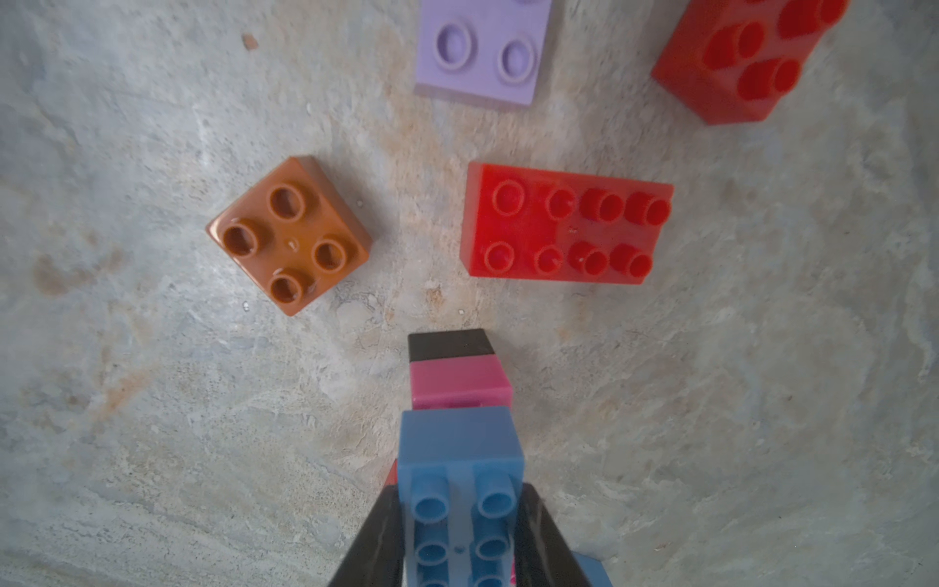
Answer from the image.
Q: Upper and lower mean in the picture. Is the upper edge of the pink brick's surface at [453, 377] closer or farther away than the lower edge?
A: farther away
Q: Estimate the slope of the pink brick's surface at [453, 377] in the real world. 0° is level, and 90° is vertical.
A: 88°
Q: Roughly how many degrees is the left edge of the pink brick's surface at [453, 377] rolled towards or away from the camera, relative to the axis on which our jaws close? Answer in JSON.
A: {"direction": "away", "degrees": 2}
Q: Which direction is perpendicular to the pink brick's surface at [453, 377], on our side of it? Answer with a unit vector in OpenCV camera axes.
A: x=-0.01, y=-0.91, z=-0.41
